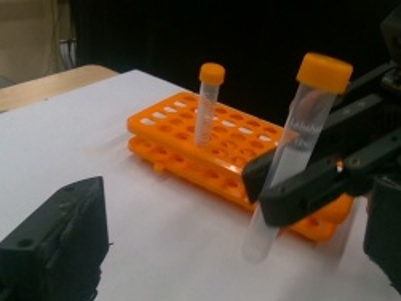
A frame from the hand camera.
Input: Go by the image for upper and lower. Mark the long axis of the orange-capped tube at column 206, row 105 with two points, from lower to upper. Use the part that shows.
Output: column 200, row 145 and column 213, row 63
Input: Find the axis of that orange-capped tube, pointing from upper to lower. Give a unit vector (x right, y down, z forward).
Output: x=-0.13, y=0.76, z=0.63
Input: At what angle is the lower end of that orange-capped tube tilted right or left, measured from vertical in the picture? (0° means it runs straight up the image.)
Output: 9 deg left
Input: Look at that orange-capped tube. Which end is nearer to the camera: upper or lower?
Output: The upper end
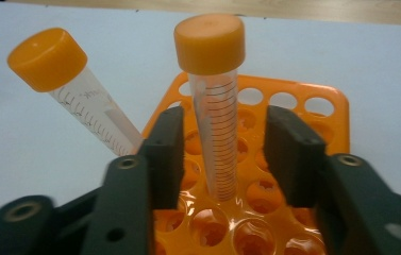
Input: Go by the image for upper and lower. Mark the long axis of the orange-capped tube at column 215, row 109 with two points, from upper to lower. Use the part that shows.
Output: column 204, row 14 and column 224, row 200
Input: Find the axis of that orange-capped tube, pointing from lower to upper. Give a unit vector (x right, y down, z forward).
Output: x=-0.12, y=-0.70, z=-0.71
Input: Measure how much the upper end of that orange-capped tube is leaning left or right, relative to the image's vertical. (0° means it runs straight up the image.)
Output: 6 deg left
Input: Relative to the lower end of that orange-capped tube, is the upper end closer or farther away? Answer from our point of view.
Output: Closer
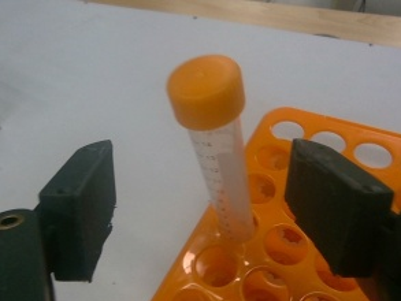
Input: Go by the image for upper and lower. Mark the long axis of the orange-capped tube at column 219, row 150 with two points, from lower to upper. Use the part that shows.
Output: column 242, row 241 and column 196, row 58
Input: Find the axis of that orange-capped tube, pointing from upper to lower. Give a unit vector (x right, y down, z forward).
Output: x=0.21, y=0.65, z=0.73
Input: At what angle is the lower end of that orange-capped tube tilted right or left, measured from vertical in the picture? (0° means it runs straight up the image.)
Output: 14 deg right
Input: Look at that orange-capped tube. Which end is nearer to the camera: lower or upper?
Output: The upper end
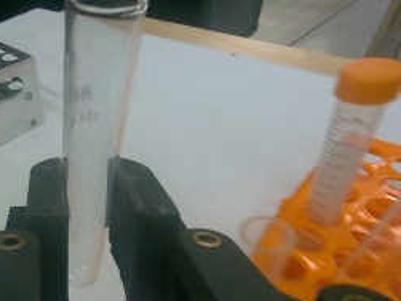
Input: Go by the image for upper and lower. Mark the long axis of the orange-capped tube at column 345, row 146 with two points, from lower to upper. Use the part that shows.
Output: column 318, row 224 and column 376, row 58
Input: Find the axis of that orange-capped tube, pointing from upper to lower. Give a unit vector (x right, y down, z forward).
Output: x=0.01, y=0.80, z=0.60
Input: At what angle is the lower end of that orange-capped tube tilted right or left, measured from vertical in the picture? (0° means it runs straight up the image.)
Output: 19 deg left
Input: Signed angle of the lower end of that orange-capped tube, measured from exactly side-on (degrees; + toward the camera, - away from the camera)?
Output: -37
